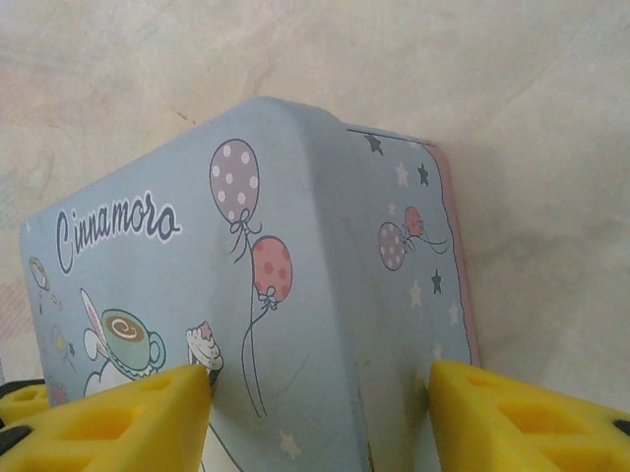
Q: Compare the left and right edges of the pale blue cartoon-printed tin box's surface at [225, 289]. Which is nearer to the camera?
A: right
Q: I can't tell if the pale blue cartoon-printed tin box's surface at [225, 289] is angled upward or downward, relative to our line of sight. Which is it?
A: down
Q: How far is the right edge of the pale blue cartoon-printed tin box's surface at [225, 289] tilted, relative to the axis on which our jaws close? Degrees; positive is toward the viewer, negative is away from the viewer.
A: 37
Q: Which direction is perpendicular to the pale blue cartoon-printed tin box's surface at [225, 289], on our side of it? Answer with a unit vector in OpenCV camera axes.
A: x=-0.60, y=0.13, z=-0.79
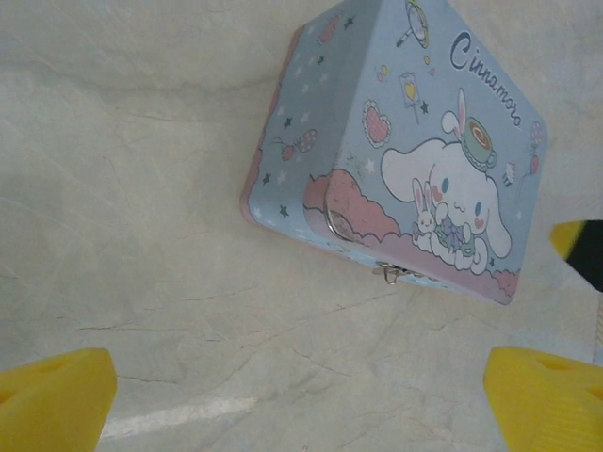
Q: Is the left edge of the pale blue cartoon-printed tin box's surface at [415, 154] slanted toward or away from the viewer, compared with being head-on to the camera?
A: toward
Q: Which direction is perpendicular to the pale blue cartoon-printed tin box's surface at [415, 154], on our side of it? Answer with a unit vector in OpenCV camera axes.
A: x=0.59, y=0.06, z=-0.80
